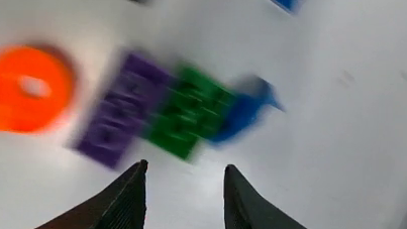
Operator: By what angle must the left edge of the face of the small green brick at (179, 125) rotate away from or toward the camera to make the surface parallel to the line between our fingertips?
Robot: turn it away from the camera by 6 deg
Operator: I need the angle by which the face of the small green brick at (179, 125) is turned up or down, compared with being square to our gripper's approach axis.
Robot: up by 40 deg
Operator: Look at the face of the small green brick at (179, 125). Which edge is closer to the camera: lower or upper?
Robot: upper
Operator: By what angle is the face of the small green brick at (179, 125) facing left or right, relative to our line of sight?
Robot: right by 3 deg
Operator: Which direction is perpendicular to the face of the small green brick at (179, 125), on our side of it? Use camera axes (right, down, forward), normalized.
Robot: (0.11, 0.16, -0.98)
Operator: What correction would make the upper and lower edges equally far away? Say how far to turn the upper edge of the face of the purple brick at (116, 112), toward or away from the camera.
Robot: turn it away from the camera by 8 deg
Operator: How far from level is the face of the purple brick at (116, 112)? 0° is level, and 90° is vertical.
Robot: 5 deg
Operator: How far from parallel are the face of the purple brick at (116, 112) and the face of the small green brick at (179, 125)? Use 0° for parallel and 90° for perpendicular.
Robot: 2 deg
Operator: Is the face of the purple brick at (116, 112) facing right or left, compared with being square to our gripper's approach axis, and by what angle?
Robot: right by 6 deg
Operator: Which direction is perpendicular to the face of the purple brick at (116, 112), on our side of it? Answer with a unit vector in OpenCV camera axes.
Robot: (0.09, 0.14, -0.99)
